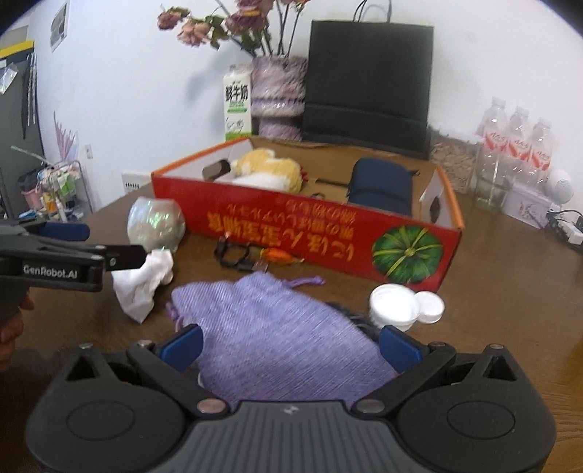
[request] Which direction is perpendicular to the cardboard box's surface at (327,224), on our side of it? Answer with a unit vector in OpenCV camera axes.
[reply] [-0.39, 0.50, -0.77]
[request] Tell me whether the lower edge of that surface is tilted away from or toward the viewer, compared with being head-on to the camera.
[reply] away
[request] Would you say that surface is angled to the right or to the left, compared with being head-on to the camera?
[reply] left
